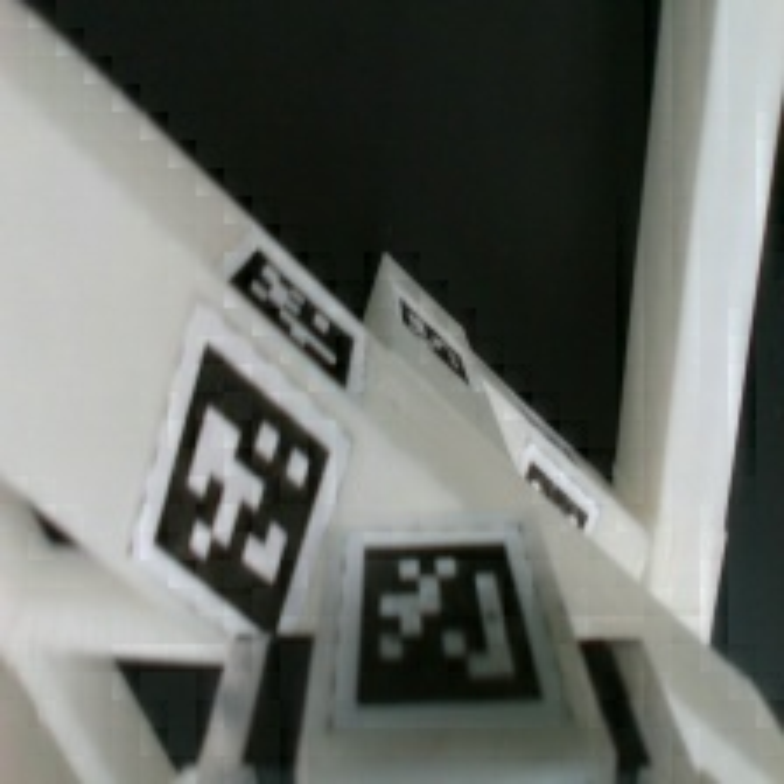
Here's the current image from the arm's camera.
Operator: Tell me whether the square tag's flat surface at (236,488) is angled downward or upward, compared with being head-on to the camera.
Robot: Down.
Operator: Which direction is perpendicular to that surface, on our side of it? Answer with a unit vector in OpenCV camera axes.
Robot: x=0.00, y=0.27, z=-0.96
